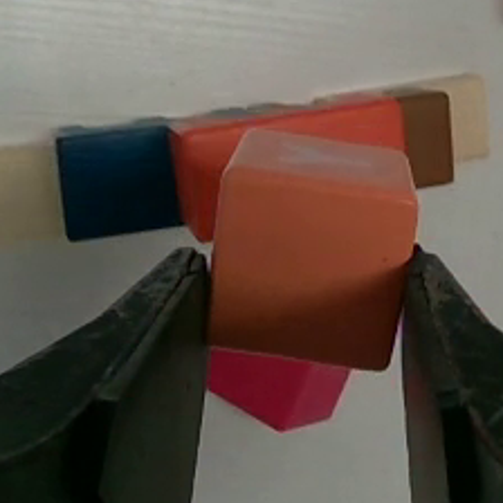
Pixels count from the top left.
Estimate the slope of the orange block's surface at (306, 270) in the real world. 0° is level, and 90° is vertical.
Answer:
17 degrees
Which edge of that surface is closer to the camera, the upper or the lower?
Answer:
upper
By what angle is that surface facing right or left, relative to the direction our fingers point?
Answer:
right by 3 degrees
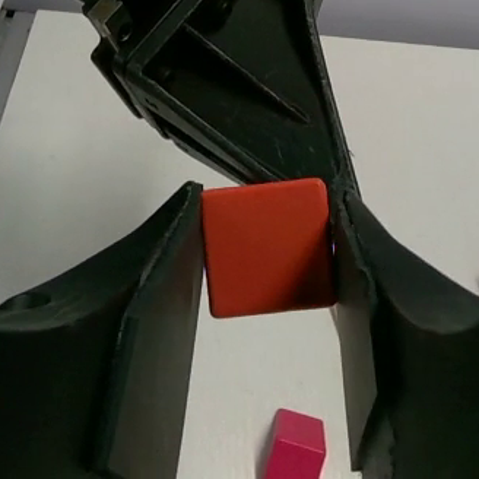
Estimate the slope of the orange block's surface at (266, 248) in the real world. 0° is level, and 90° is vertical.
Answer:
42 degrees
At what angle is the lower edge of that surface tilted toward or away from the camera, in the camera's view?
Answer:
away by 5 degrees
